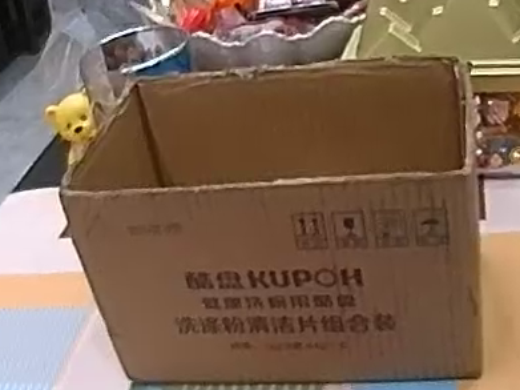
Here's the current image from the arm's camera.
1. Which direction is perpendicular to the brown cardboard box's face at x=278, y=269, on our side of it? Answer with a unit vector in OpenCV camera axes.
[-0.20, 0.54, -0.82]
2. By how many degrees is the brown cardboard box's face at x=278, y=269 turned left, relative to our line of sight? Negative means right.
13
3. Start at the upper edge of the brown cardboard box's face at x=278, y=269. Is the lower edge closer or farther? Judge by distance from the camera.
farther
